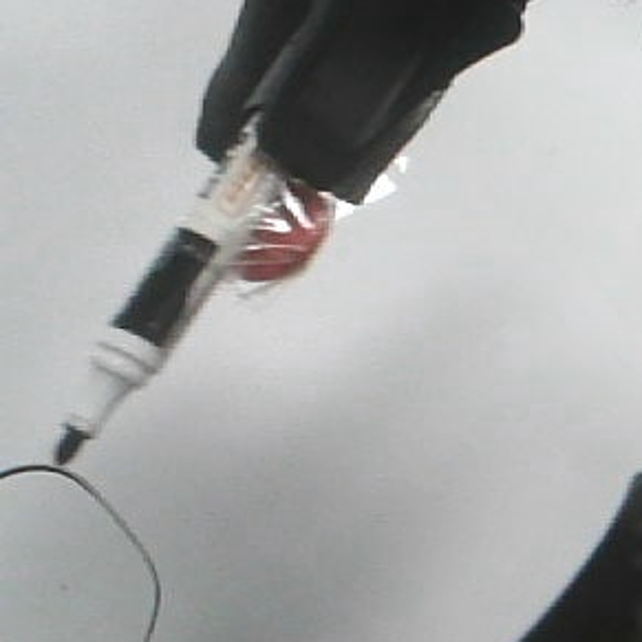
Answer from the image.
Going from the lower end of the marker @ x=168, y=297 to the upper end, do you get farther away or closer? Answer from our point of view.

Farther away

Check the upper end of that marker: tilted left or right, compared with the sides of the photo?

Right

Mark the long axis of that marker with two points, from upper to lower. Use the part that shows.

x=269, y=142 and x=58, y=464

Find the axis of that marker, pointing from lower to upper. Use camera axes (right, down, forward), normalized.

x=0.48, y=-0.86, z=0.18

